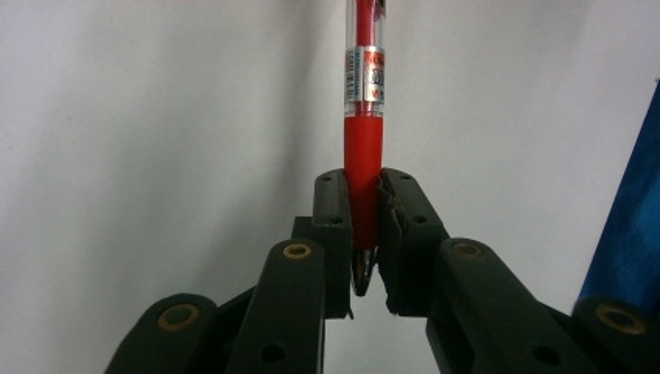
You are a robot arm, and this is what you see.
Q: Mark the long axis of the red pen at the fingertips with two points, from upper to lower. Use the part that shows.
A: (365, 0) and (362, 295)
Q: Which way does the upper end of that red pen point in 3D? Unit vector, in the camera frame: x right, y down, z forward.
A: (0.00, -0.99, -0.11)
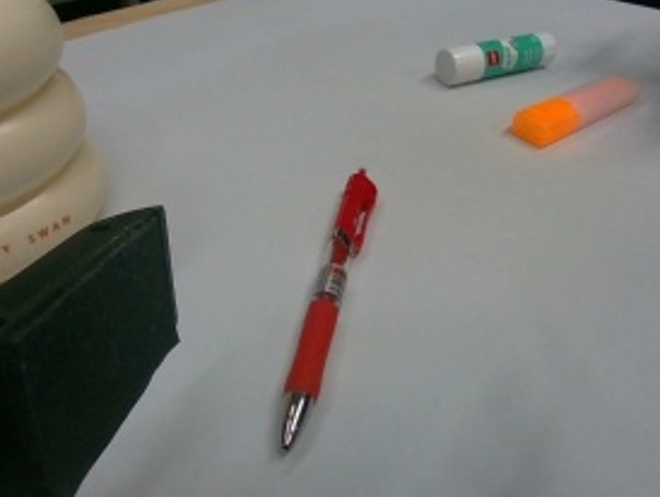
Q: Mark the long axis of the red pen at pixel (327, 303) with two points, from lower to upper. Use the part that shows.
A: (282, 449) and (367, 171)
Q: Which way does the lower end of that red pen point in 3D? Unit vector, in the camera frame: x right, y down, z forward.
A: (-0.22, 0.65, -0.73)
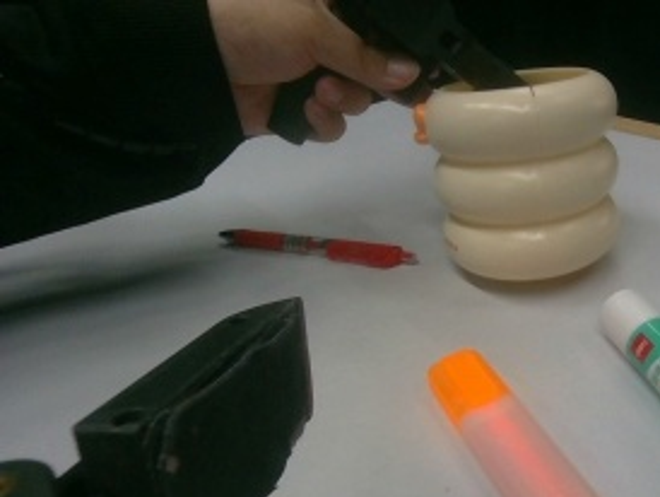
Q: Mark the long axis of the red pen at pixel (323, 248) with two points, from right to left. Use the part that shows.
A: (415, 259) and (220, 235)
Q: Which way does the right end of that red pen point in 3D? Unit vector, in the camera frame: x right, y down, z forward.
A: (0.81, 0.10, -0.58)
